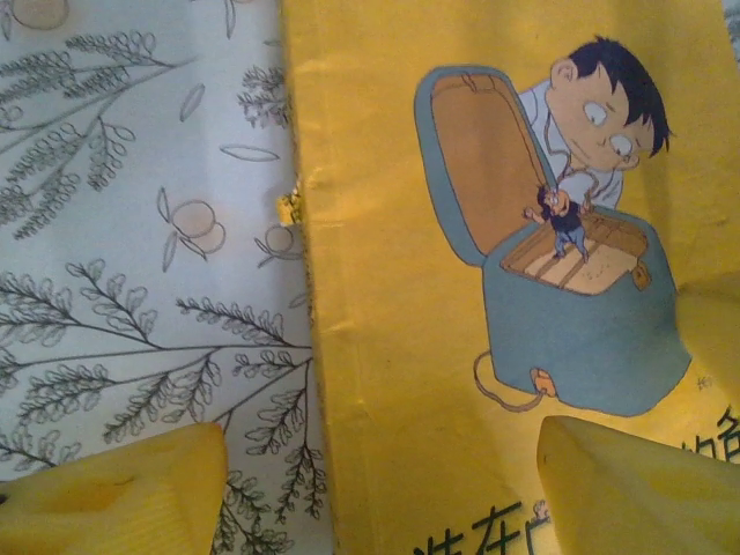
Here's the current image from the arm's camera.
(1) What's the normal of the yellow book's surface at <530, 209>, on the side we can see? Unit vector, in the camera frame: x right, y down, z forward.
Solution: (0.24, -0.15, -0.96)
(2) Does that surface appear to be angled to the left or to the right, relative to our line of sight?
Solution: Right.
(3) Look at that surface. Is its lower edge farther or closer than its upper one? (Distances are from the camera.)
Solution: Closer.
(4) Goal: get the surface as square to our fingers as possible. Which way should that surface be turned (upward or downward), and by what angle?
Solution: Turn it down by 34 degrees.
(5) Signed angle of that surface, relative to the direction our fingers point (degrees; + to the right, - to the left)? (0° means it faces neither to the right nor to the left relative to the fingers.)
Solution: 18
